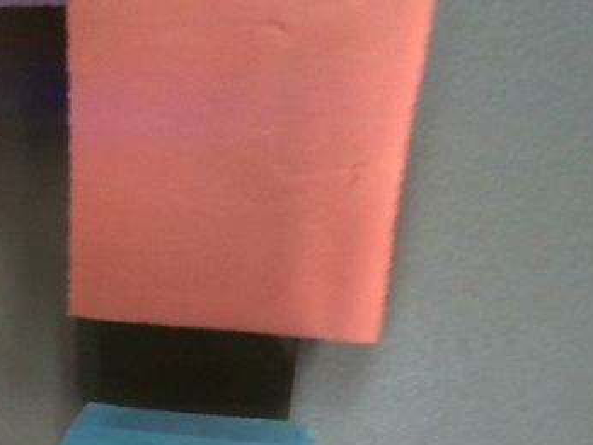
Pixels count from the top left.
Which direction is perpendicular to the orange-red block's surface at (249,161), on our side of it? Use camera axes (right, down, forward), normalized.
x=0.01, y=0.10, z=-0.99

